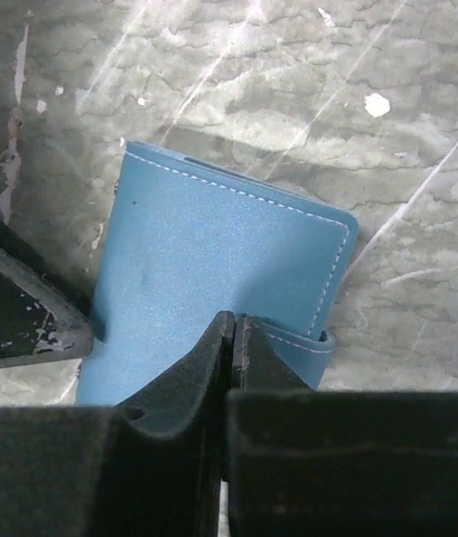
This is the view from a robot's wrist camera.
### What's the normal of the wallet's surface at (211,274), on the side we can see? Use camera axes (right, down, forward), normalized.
[-0.24, 0.25, -0.94]

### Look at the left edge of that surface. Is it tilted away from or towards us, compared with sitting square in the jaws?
Away.

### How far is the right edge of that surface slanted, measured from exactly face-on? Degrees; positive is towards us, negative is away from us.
17

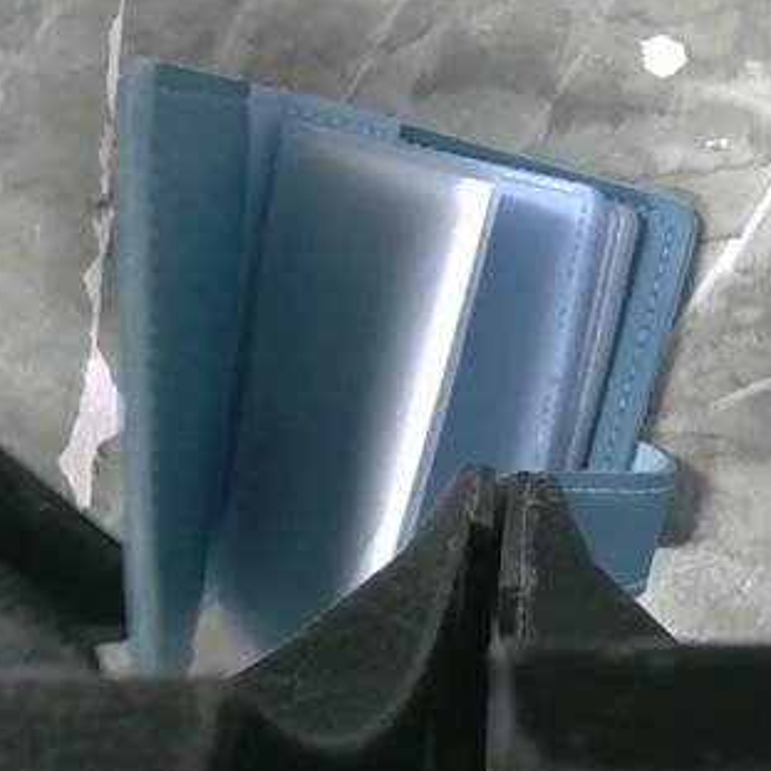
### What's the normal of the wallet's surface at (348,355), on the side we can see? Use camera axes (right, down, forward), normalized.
[-0.56, 0.10, -0.82]

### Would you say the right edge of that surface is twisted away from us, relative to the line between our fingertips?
No.

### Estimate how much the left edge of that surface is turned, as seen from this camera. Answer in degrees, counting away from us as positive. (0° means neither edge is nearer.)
36

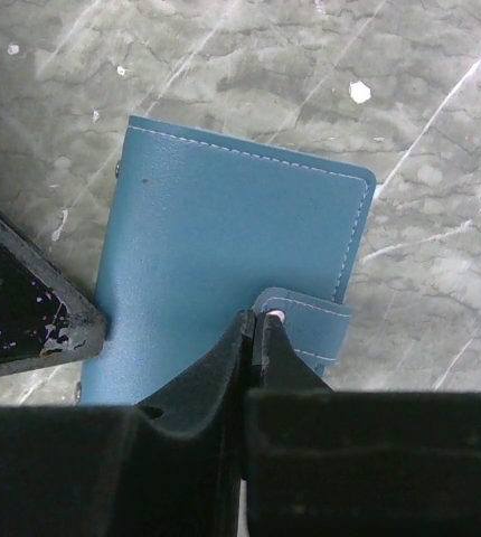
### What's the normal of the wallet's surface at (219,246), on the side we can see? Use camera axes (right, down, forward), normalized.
[0.07, 0.26, -0.96]

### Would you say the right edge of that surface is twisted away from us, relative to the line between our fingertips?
Yes.

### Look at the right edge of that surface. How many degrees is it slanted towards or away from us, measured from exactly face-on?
Away by 2°.

